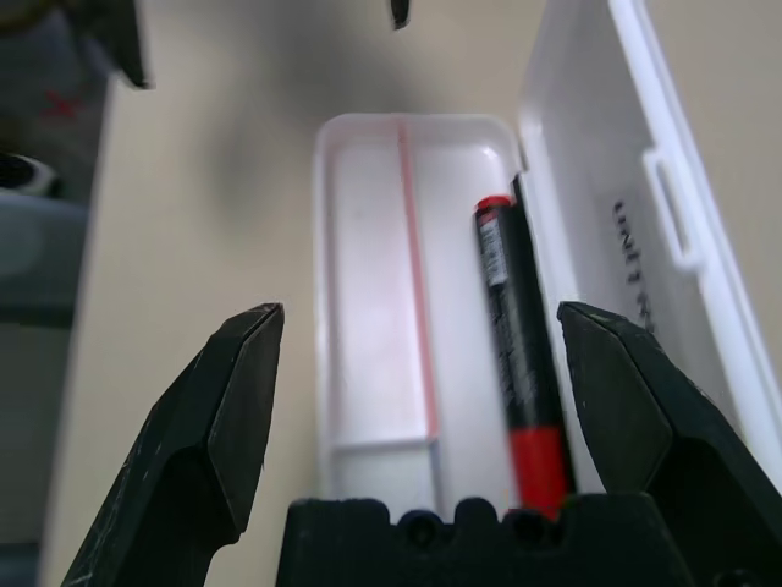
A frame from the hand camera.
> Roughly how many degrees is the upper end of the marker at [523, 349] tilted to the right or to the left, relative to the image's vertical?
10° left
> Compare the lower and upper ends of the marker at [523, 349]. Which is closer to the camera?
Lower
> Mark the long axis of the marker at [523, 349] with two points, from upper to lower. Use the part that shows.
[496, 194] and [551, 518]
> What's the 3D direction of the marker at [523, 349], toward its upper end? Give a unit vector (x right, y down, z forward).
[-0.08, -0.94, 0.33]
